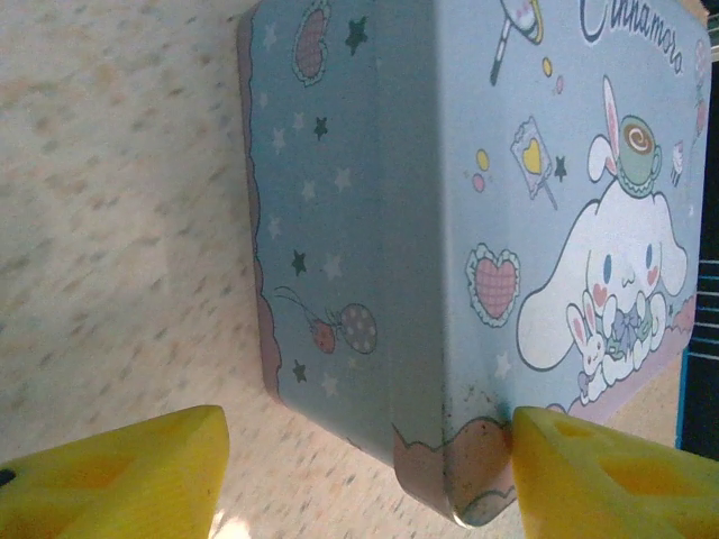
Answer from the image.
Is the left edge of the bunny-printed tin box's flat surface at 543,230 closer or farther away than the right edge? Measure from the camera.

closer

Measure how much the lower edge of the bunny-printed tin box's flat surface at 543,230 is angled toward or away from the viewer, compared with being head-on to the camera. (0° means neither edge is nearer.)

away from the viewer by 2°

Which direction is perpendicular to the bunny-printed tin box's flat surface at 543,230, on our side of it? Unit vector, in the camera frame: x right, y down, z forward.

x=0.64, y=0.07, z=-0.76

